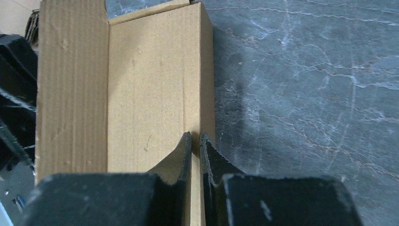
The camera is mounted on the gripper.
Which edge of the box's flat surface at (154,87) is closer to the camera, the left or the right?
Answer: right
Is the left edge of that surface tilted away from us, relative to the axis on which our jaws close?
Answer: yes
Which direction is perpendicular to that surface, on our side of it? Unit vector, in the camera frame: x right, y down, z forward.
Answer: (-0.37, -0.07, -0.93)
